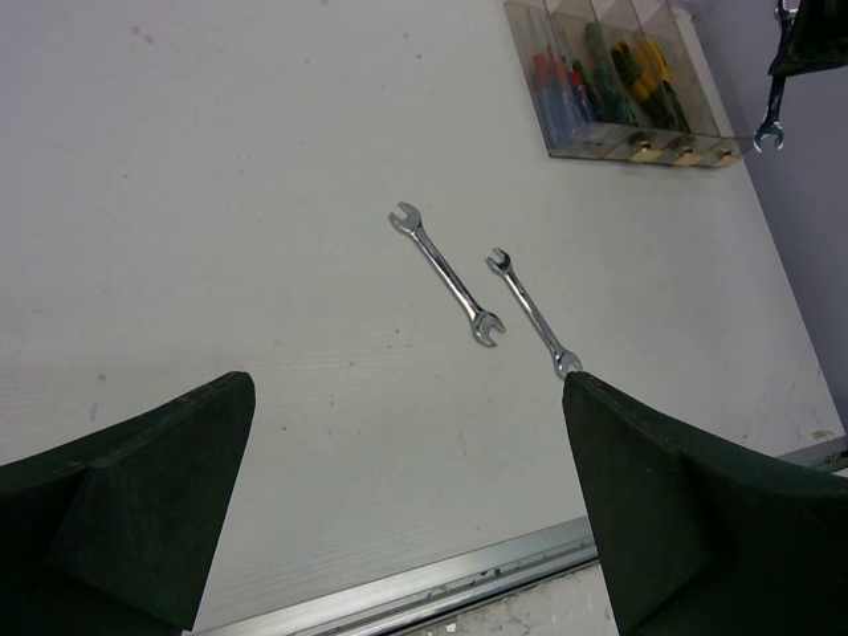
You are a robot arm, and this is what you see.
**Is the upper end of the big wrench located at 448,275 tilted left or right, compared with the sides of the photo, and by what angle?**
left by 36 deg

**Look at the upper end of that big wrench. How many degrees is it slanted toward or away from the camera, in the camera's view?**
away from the camera by 3 deg

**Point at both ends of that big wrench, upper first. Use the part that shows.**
397,204 and 498,344

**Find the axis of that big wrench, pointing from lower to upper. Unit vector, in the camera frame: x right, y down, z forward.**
(-0.58, -0.81, 0.02)

